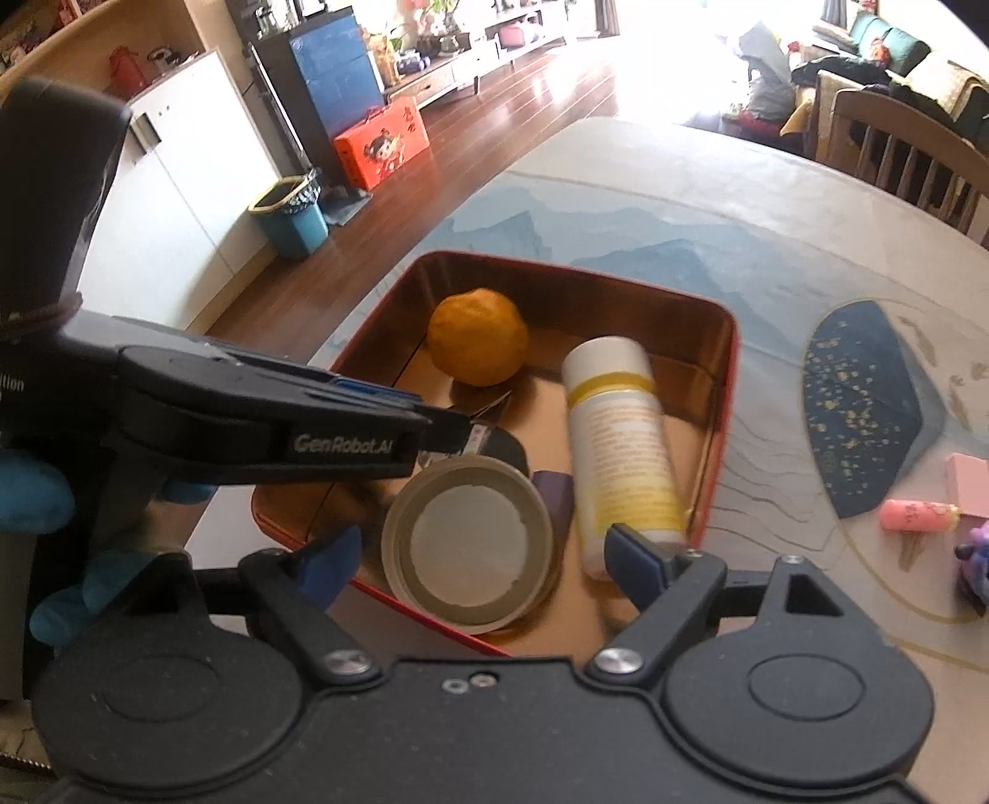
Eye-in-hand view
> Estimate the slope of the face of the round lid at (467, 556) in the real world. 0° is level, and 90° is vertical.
10 degrees
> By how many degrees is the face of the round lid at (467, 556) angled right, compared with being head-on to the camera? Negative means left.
-15
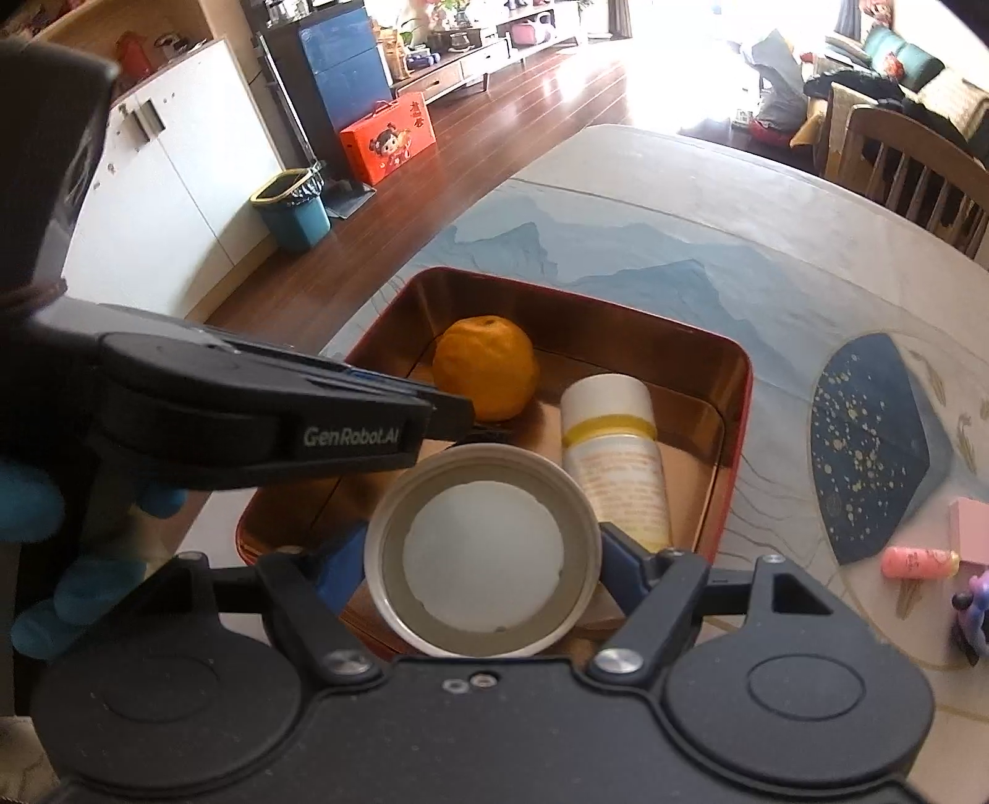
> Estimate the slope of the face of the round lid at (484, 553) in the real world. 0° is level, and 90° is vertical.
10 degrees
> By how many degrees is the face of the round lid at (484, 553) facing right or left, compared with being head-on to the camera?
6 degrees left
